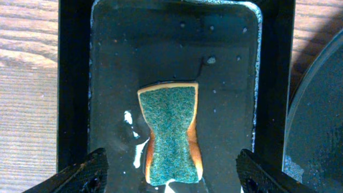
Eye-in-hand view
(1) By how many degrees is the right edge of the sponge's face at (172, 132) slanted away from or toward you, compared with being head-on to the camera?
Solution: Toward me by 1 degree
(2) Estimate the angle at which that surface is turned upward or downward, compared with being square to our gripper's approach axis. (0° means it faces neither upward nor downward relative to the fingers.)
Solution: Upward by 21 degrees
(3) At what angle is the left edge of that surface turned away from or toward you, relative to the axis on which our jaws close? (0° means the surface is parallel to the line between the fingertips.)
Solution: Away from me by 1 degree
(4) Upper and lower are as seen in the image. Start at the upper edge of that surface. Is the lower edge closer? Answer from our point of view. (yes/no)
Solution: No
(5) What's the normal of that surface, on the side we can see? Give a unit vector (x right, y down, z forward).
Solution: [-0.02, 0.08, -1.00]
